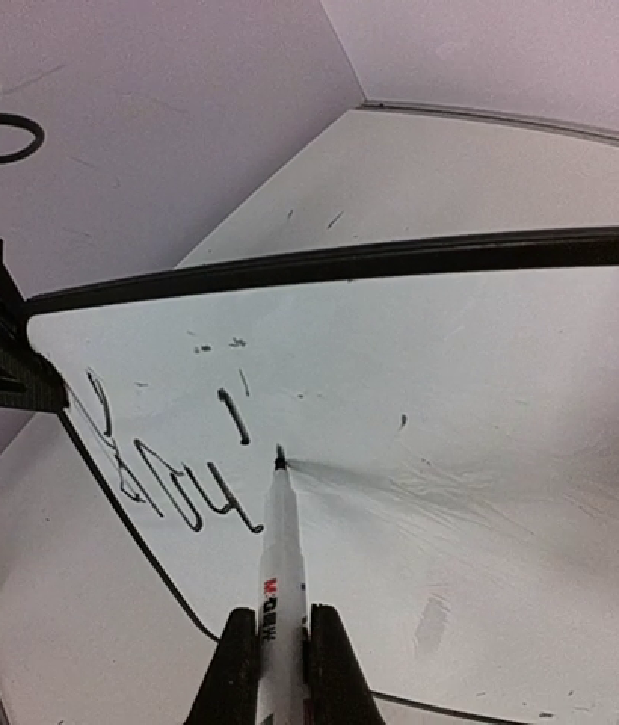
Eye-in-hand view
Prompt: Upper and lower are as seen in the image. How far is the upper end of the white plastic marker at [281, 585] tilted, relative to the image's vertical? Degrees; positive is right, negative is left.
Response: -1

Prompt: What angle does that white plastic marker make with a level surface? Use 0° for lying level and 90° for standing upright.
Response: 24 degrees.

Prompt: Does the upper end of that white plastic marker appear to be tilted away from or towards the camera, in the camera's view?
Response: Away from the camera.

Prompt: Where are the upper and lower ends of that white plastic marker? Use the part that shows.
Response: [279, 446] and [284, 724]

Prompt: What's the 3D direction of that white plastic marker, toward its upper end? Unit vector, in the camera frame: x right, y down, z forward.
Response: [-0.06, -0.37, 0.93]

